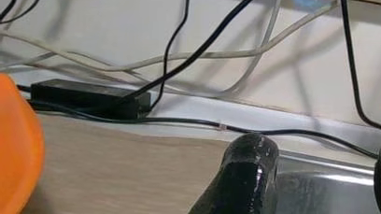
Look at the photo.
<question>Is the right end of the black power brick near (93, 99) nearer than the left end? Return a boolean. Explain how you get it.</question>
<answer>Ends: right (148, 112); left (31, 85)
Axis, left to right (right, down, forward): x=0.95, y=0.22, z=-0.23
Result: true</answer>
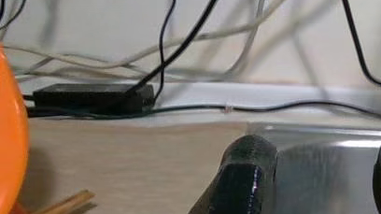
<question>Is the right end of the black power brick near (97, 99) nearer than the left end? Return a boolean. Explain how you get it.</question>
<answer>Ends: right (153, 104); left (33, 93)
Axis, left to right (right, down, forward): x=0.96, y=0.09, z=-0.27
Result: true</answer>
